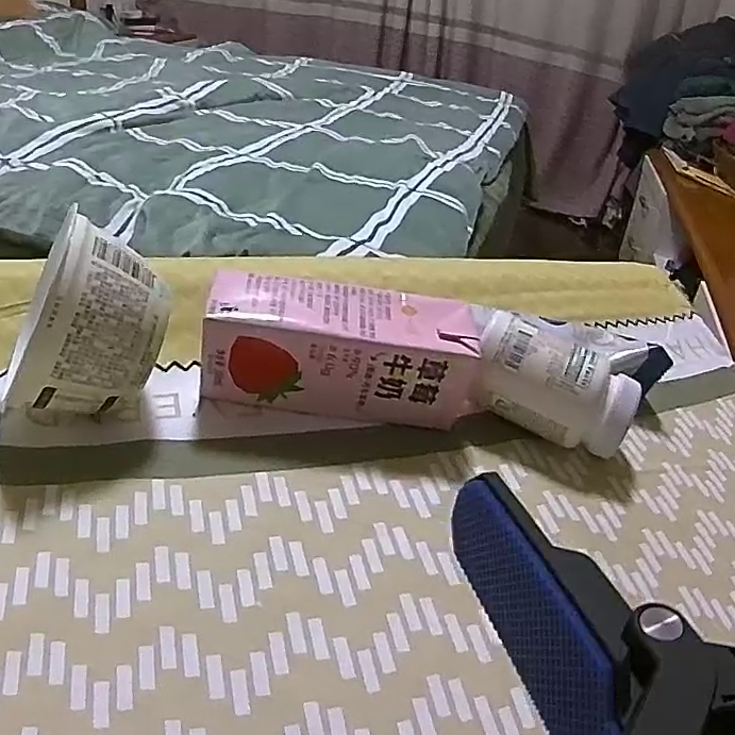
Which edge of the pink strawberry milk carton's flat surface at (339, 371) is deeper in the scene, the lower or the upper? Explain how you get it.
Normal (right, down, forward): (0.04, 0.61, -0.79)
Result: the lower edge
